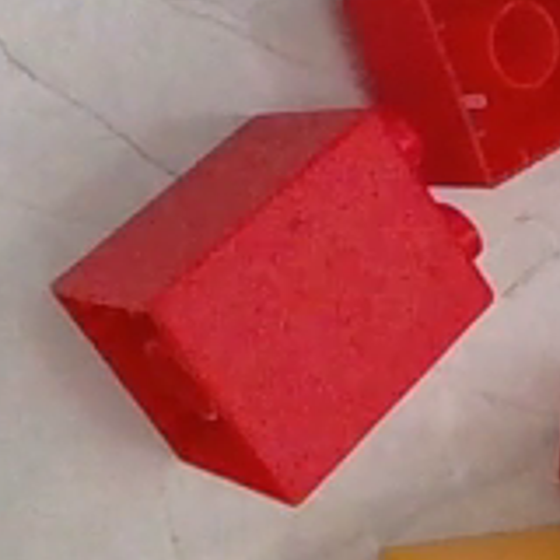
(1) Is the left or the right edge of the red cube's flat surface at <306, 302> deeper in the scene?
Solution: the right edge
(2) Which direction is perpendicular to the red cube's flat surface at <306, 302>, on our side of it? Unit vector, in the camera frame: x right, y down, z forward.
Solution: (0.48, 0.07, -0.88)
